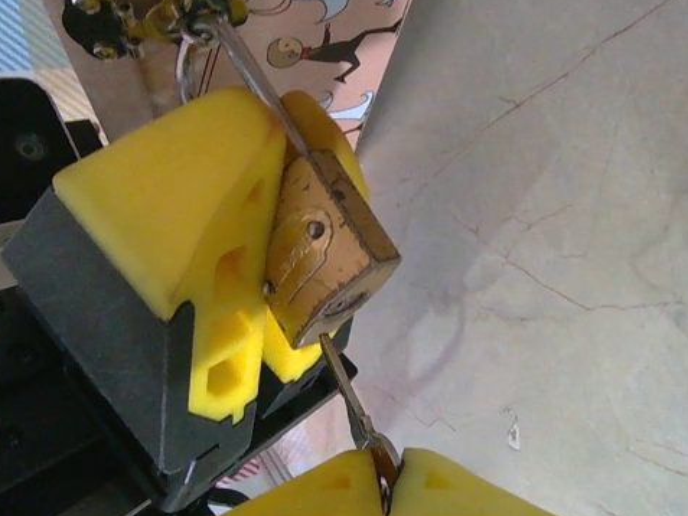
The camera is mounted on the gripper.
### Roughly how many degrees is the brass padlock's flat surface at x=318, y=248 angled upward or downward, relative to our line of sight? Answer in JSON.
{"direction": "down", "degrees": 9}

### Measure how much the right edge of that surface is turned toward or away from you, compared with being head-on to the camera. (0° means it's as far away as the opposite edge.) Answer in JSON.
{"direction": "toward", "degrees": 38}

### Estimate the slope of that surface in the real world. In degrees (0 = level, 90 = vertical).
35 degrees

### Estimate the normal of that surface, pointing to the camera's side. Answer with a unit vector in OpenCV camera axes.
x=-0.57, y=0.14, z=-0.81

